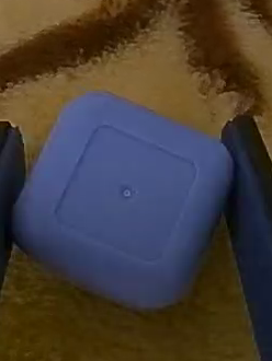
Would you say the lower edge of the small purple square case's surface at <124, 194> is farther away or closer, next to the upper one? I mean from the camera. Closer.
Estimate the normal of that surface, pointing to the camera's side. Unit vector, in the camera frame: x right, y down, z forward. [0.12, -0.29, -0.95]
